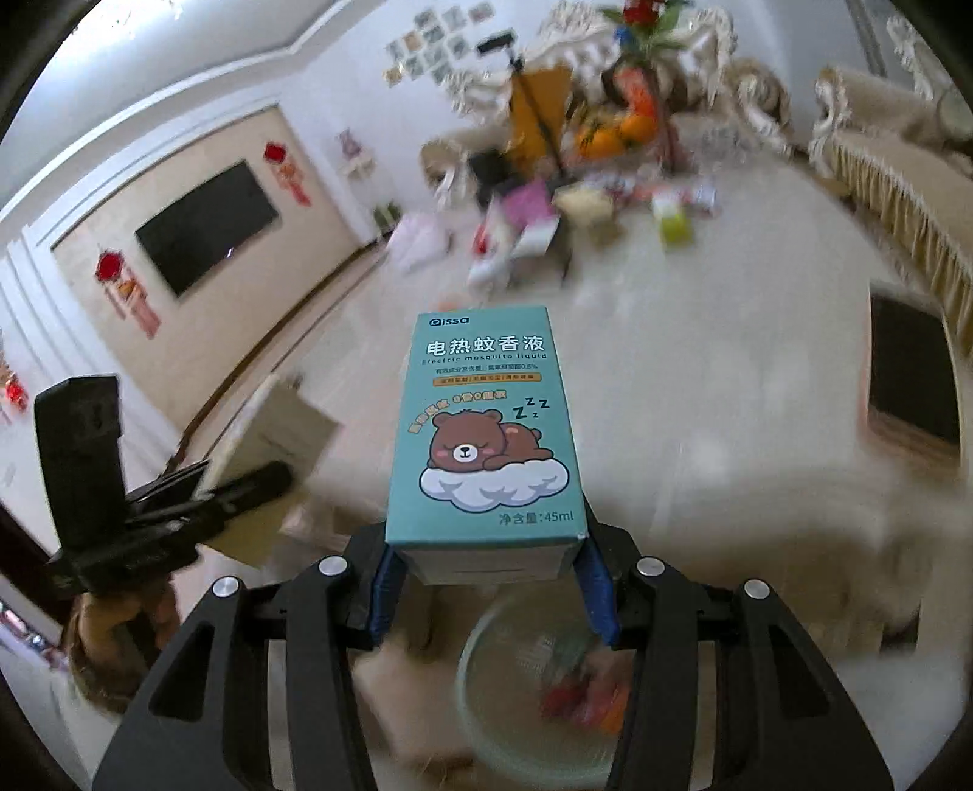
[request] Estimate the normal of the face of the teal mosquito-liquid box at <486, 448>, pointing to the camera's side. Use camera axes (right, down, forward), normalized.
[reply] x=-0.08, y=-0.64, z=-0.76
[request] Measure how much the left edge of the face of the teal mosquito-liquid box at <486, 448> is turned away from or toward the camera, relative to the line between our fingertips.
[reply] 4° away from the camera
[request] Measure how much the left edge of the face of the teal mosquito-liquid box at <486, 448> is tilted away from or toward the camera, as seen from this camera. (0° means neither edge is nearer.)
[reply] 5° away from the camera
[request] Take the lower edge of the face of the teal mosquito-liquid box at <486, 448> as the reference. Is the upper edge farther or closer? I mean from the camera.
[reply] farther
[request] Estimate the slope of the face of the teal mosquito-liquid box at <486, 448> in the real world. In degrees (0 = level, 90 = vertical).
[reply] 20°
